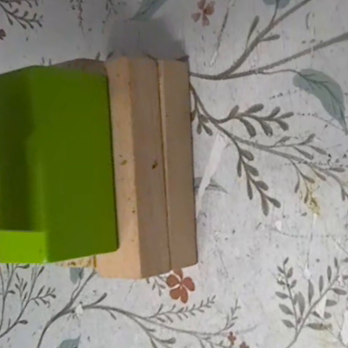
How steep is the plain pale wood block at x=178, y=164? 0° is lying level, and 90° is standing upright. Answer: 1°
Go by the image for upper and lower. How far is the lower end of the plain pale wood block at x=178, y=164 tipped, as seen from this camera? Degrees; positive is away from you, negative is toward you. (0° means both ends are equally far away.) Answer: -1
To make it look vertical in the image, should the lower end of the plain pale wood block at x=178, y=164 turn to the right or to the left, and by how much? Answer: turn it 3° to the left
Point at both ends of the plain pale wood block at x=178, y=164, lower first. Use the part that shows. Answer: x=184, y=268 and x=172, y=60
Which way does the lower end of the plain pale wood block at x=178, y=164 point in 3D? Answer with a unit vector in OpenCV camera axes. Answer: [0.06, 1.00, 0.00]
